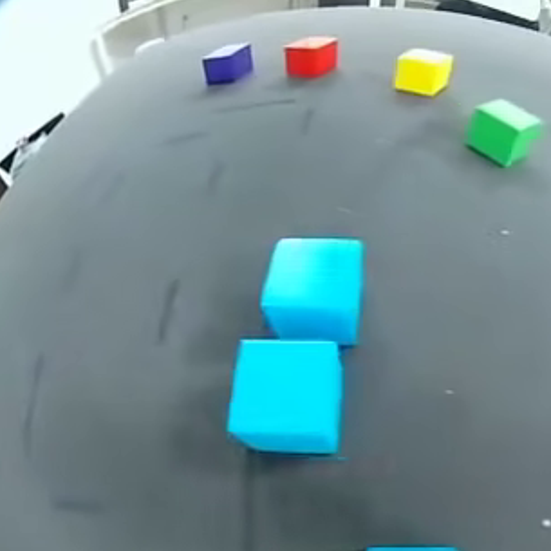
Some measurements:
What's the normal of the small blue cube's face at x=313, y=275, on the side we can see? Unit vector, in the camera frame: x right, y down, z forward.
[-0.20, -0.57, -0.80]
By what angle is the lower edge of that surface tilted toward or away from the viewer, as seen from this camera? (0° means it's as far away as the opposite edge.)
Toward by 35 degrees.
